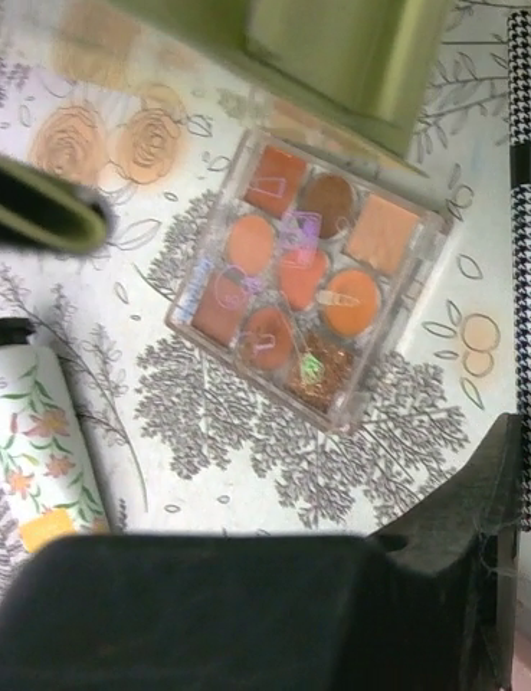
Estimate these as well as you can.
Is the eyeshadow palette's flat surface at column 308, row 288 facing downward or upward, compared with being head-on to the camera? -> Upward.
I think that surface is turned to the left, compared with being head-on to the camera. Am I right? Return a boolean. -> True
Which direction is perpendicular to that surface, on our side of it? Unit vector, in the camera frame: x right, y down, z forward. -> x=-0.65, y=-0.09, z=-0.75
